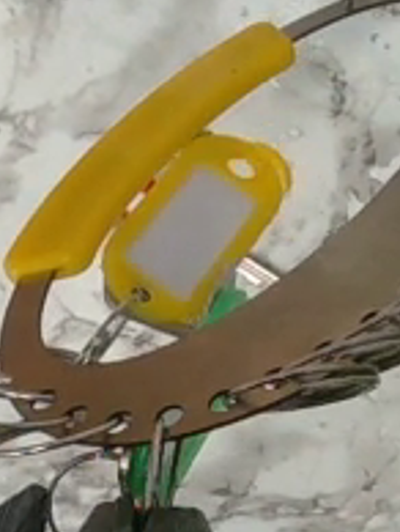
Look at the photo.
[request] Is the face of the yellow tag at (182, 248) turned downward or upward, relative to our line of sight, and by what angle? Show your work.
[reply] Normal (right, down, forward): x=0.09, y=-0.46, z=-0.89
Result: upward by 28 deg
